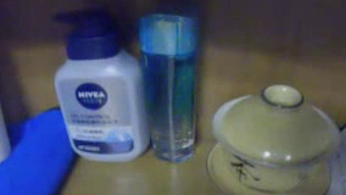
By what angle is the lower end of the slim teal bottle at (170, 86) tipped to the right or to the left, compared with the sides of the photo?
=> right by 2 degrees
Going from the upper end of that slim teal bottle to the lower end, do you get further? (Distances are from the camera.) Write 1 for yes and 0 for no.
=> 1
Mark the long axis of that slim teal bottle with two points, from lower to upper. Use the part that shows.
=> (174, 161) and (169, 12)
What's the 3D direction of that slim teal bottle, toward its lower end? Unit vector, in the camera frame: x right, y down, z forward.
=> [0.04, 0.86, 0.51]
